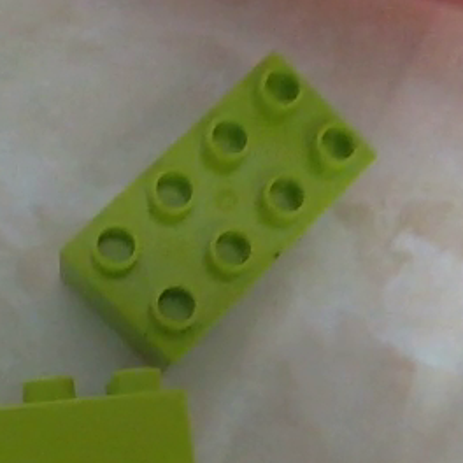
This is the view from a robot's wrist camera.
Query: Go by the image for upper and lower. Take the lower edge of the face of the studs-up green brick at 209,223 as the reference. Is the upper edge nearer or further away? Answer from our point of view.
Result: Further away
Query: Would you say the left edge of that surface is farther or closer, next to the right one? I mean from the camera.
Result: Closer
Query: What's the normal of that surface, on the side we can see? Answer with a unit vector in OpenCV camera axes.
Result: (0.23, -0.31, -0.92)
